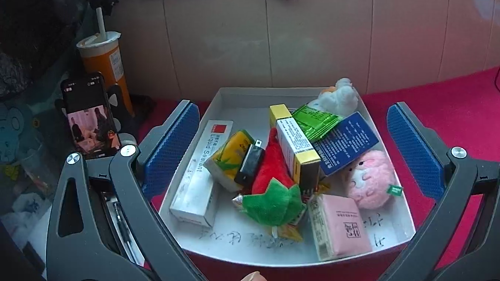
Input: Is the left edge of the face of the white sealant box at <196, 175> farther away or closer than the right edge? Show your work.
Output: Normal (right, down, forward): [-0.13, -0.72, -0.68]
Result: farther away
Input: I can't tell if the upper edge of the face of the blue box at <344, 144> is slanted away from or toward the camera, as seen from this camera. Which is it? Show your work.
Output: Normal (right, down, forward): [-0.11, -0.30, -0.95]
Result: away
